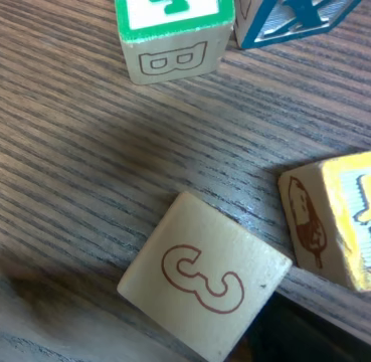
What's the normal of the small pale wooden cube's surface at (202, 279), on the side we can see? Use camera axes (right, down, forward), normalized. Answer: (0.08, -0.09, -0.99)
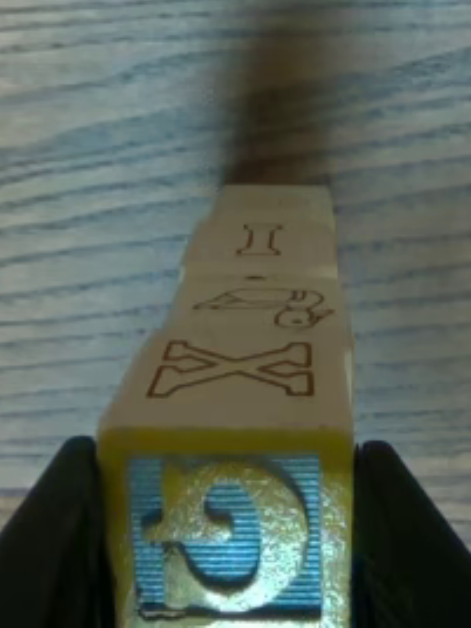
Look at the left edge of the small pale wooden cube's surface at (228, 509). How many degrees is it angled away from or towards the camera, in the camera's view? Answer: Away by 2 degrees
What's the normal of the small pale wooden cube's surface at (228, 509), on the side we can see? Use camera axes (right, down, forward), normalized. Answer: (-0.02, 0.15, -0.99)
